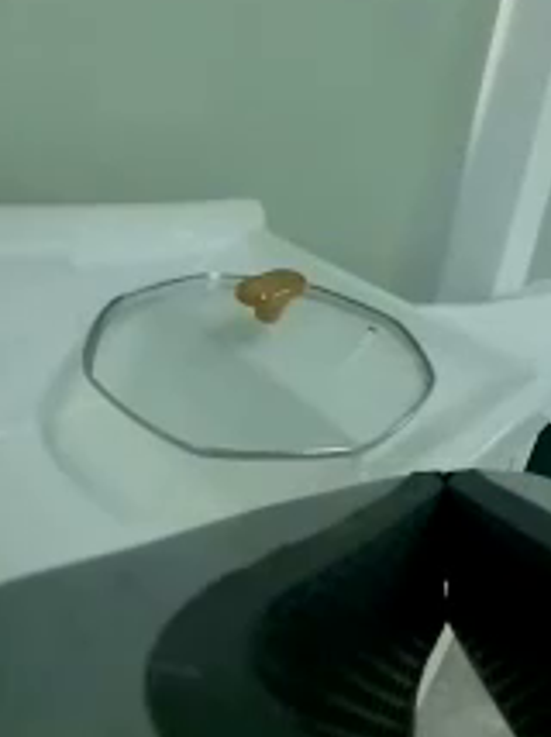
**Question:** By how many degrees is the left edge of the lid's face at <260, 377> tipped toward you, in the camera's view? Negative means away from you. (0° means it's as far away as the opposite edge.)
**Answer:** 1

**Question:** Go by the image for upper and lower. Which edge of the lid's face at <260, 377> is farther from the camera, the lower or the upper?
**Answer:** The upper edge.

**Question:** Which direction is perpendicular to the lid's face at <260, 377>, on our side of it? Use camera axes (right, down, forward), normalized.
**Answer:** (0.03, -0.83, -0.56)

